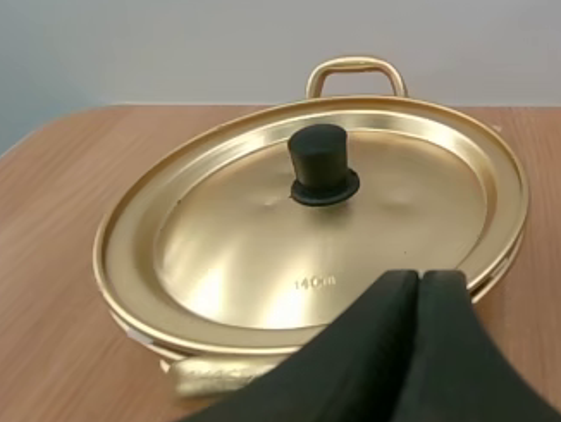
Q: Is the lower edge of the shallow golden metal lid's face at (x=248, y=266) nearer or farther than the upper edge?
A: Nearer
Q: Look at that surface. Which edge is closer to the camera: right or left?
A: Right
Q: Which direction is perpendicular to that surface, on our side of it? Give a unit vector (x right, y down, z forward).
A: [-0.25, -0.78, -0.58]
